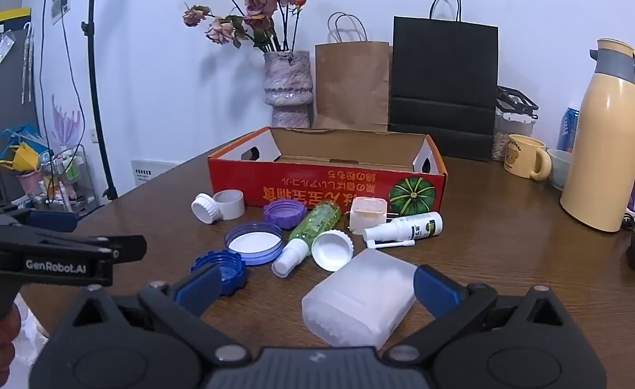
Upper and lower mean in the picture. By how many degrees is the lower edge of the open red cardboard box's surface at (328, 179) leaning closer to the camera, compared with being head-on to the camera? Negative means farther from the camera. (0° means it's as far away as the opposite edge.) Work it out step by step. Normal (right, down, forward): x=-0.24, y=0.44, z=-0.86
Result: -24
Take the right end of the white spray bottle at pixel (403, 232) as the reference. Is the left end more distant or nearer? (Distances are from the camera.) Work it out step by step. Ends: left (363, 242); right (442, 221)
Axis, right to left (right, down, forward): x=-0.98, y=0.20, z=-0.08
Result: nearer
